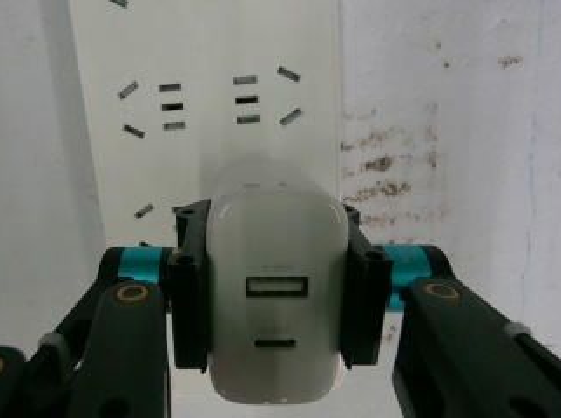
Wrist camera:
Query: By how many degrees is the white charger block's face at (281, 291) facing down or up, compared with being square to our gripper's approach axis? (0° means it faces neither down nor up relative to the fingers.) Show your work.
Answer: Normal (right, down, forward): (0.14, 0.24, -0.96)
Fingers: (-0.14, -0.31, 0.94)
Result: 4° up.
